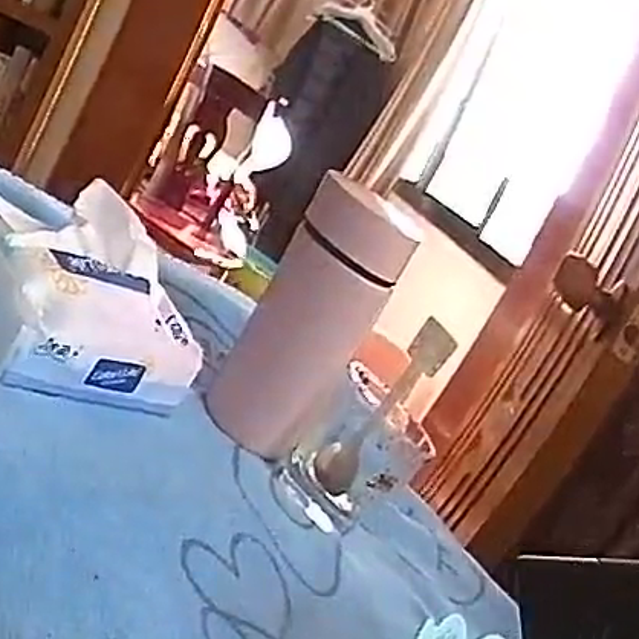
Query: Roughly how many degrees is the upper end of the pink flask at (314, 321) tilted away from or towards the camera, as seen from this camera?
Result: 15 degrees towards the camera.
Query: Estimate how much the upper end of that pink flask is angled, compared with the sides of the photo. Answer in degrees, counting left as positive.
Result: -29
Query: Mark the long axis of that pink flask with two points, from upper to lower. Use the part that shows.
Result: (380, 193) and (240, 446)
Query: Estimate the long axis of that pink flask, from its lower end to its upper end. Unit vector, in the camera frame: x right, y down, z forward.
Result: [0.52, -0.82, -0.25]
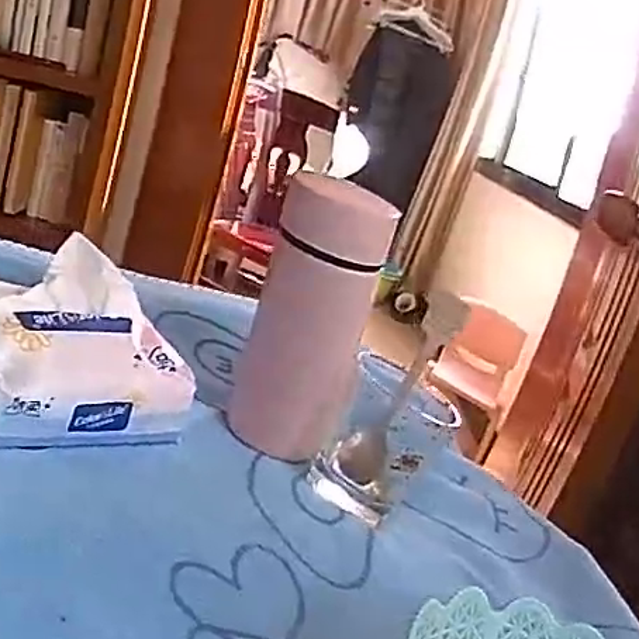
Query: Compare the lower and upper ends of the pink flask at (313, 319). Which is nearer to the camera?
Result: The upper end.
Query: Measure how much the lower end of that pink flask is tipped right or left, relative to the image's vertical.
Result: 14 degrees left.
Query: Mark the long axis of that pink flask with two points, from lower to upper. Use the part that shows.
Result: (274, 456) and (344, 181)
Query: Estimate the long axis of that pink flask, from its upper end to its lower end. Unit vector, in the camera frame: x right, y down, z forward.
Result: [-0.27, 0.91, 0.32]
